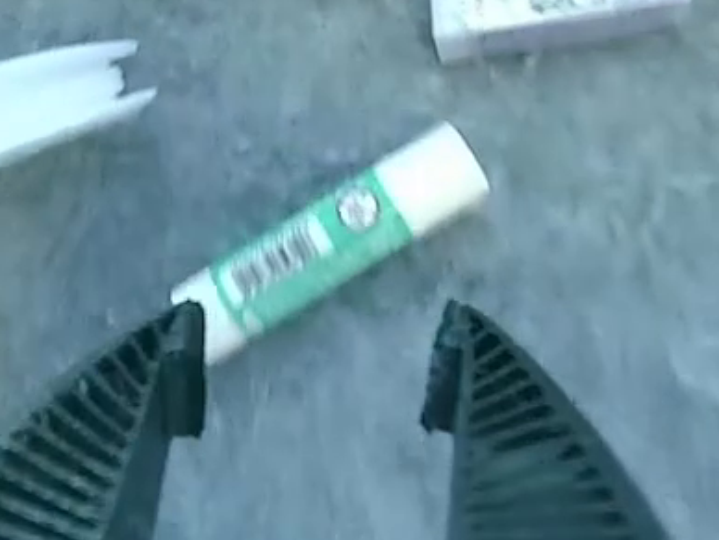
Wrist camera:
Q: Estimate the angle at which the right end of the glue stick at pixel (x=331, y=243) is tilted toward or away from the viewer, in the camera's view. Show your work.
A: Ends: right (x=472, y=151); left (x=191, y=334)
Axis, left to right (right, down, forward): x=0.84, y=-0.54, z=-0.07
Result: 5 degrees toward
